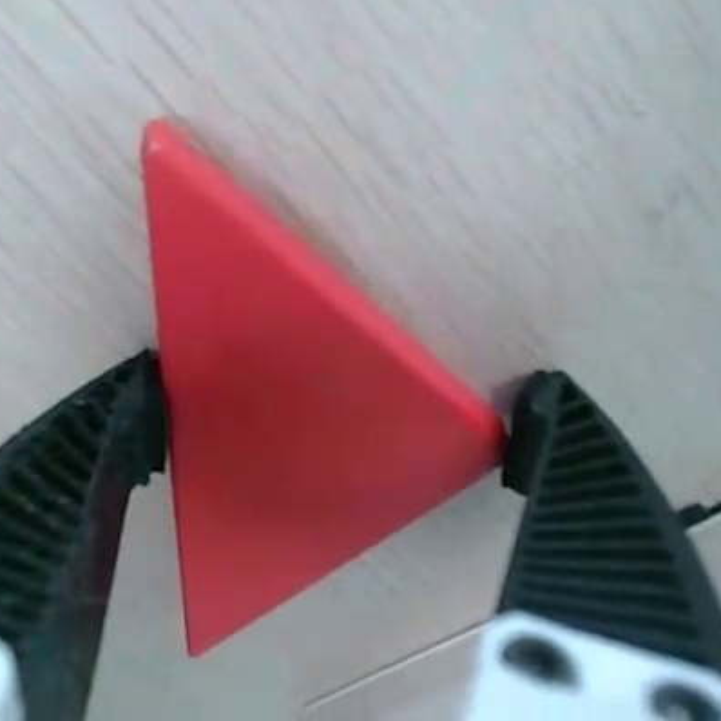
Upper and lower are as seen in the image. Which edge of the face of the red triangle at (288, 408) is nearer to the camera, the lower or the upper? The upper edge.
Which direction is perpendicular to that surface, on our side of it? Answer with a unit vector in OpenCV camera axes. x=0.07, y=0.62, z=-0.78
